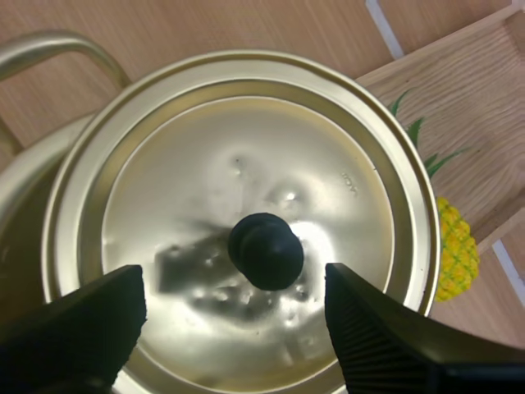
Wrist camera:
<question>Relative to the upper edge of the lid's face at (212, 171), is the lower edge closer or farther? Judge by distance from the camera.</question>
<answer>Closer.</answer>
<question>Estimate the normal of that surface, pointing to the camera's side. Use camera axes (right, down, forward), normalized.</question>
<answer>[0.26, -0.08, -0.96]</answer>
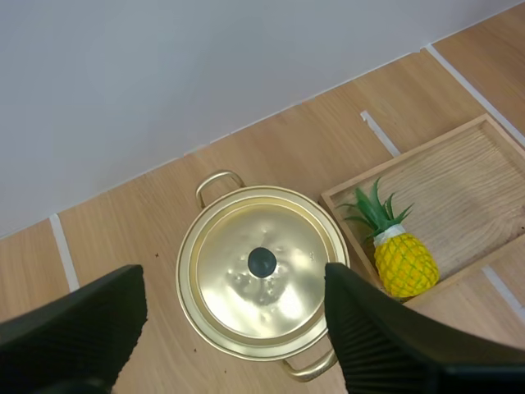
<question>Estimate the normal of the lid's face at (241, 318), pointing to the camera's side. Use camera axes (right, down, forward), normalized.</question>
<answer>[-0.08, -0.37, -0.92]</answer>
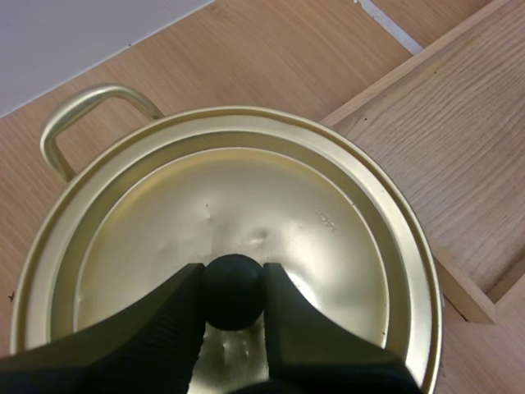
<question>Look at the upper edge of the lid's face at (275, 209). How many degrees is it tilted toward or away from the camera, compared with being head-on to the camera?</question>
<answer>Away from the camera by 14 degrees.</answer>
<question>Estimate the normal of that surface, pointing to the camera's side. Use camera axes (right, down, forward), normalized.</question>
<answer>[0.05, -0.29, -0.96]</answer>
